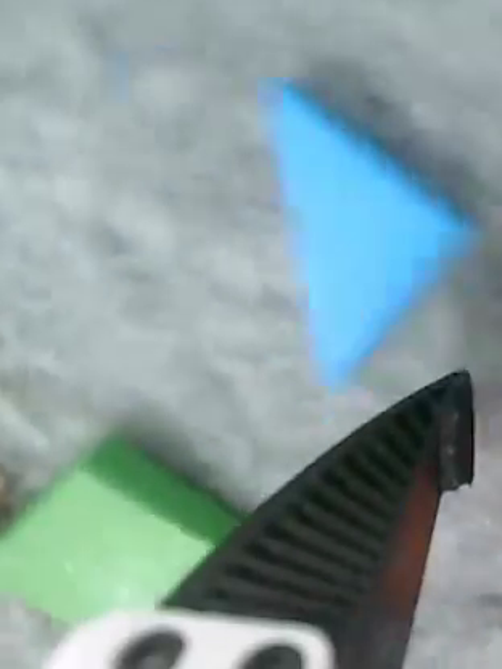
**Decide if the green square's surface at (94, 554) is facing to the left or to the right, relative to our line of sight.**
To the left

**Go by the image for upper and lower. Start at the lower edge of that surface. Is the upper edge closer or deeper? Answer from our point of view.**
Closer

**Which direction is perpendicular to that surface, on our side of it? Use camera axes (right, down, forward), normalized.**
[-0.32, 0.45, -0.83]

